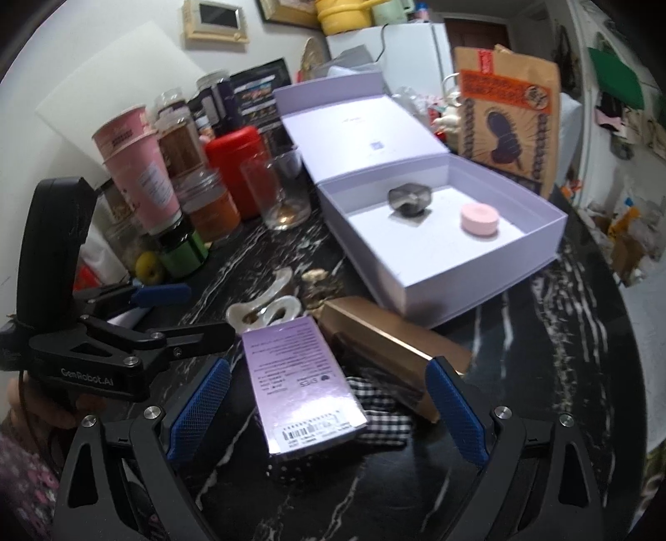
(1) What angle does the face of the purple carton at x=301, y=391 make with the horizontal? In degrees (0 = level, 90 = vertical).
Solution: 14 degrees
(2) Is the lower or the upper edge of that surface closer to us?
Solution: lower
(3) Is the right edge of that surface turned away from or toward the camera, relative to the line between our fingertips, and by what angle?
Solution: 2 degrees toward
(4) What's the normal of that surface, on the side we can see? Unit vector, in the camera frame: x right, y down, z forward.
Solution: [-0.02, -0.85, -0.52]
